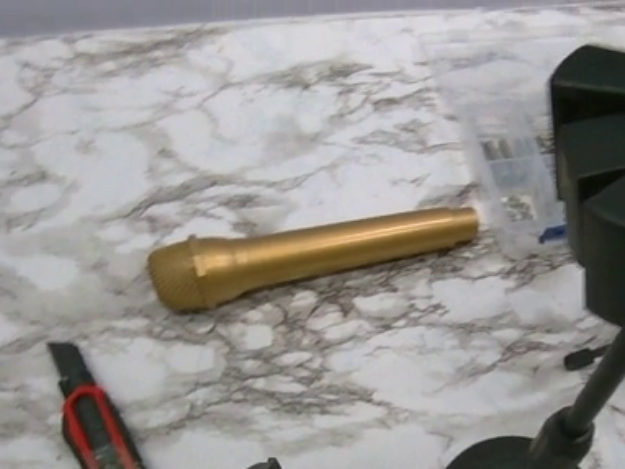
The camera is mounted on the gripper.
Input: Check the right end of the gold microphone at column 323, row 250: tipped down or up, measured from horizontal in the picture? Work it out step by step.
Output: Ends: right column 478, row 221; left column 153, row 284
Result: up
